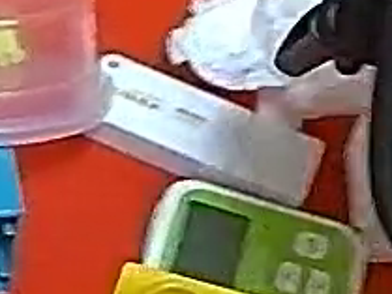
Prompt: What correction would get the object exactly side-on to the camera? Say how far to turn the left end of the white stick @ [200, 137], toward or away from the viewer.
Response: turn it 2° toward the viewer

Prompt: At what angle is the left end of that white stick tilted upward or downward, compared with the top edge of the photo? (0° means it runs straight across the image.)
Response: 21° upward

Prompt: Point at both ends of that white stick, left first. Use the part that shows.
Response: [87, 94] and [314, 179]

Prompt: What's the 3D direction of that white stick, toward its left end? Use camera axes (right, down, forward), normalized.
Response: x=-0.94, y=-0.35, z=0.04

